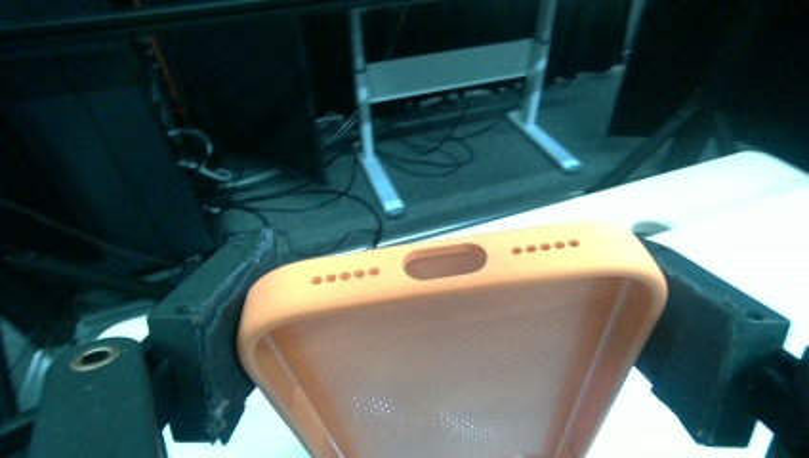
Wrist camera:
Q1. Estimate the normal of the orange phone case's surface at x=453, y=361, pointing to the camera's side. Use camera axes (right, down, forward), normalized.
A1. x=0.06, y=0.66, z=-0.74

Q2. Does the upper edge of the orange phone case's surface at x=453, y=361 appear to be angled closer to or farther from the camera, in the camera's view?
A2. Closer to the camera

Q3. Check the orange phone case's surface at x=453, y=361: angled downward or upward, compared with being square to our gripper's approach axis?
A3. Downward

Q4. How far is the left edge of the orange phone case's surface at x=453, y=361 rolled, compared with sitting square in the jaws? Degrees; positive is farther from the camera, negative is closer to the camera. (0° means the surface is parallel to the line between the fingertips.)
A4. -4

